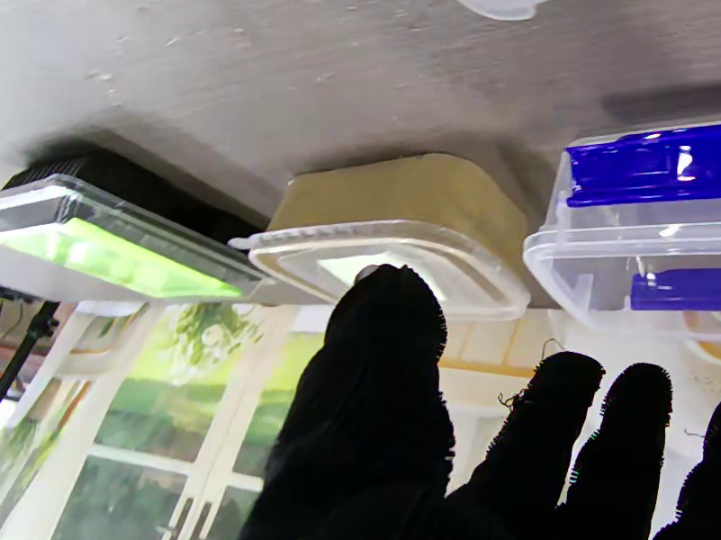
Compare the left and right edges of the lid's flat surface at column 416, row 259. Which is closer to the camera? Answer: the right edge
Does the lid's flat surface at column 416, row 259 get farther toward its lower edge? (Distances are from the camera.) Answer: yes
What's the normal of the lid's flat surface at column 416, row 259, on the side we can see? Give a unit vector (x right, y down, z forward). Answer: x=-0.32, y=0.91, z=-0.27
